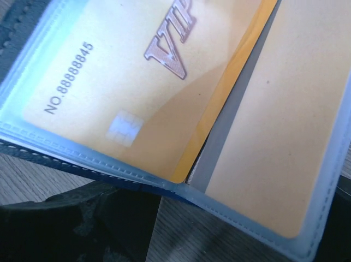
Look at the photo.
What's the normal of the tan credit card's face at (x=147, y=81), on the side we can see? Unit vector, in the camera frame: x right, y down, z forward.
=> [0.20, 0.10, -0.97]
